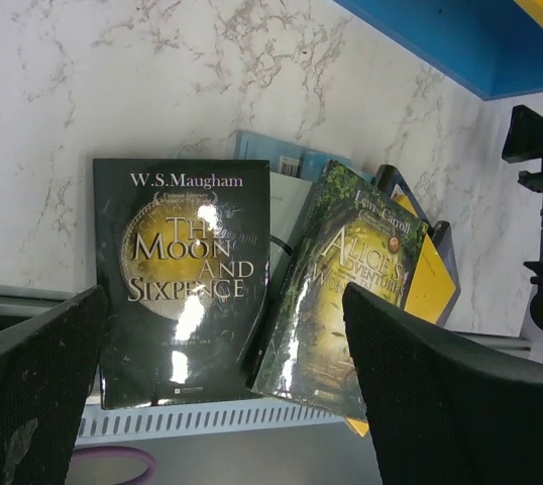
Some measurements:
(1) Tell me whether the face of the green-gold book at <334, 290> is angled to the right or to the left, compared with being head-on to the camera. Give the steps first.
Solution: Normal (right, down, forward): (0.56, 0.01, -0.83)
Result: to the right
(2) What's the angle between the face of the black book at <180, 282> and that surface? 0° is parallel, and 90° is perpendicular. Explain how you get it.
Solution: Normal (right, down, forward): (0.29, 0.06, -0.96)
Other normal: (0.56, 0.01, -0.83)
Result: 18 degrees
